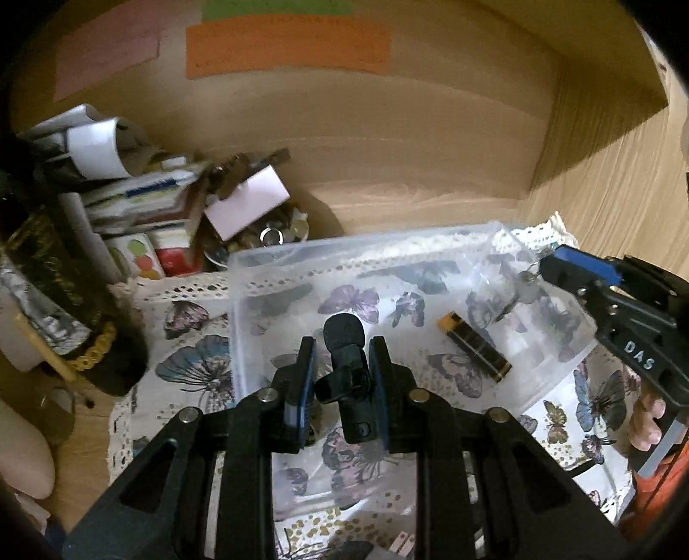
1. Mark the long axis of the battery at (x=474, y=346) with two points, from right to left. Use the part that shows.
(x=506, y=375) and (x=442, y=316)
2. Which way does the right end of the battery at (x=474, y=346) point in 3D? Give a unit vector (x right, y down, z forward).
[0.59, 0.59, -0.55]
